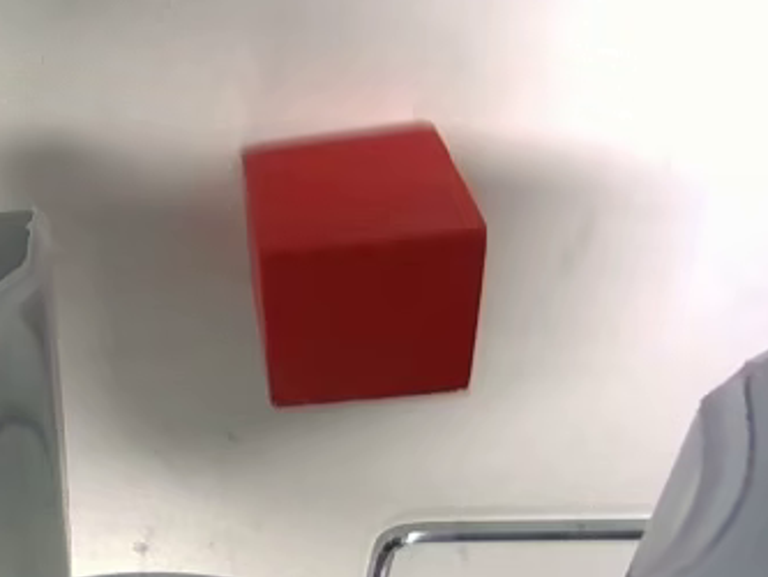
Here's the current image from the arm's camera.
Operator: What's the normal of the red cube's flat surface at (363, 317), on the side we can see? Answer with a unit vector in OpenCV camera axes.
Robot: [0.20, 0.61, -0.77]
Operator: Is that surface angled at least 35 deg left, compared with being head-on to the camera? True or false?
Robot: False
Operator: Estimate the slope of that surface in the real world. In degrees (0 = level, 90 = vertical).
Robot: 0 deg
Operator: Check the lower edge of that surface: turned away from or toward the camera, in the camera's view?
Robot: Away
